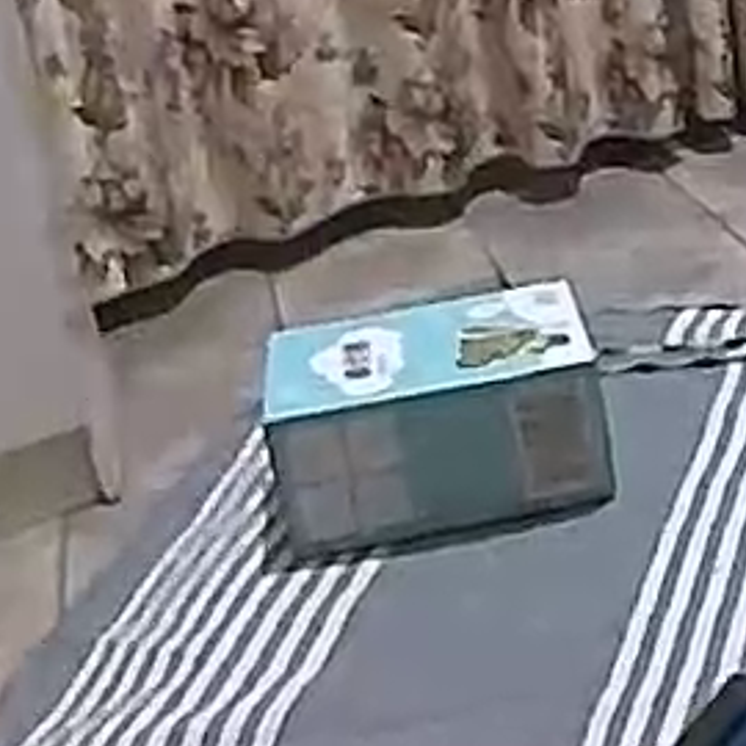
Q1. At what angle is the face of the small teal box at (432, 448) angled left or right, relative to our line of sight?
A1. 2 degrees right

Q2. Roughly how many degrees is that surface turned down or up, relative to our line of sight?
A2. 21 degrees down

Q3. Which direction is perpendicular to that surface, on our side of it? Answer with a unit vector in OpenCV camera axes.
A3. [0.00, 0.32, -0.95]

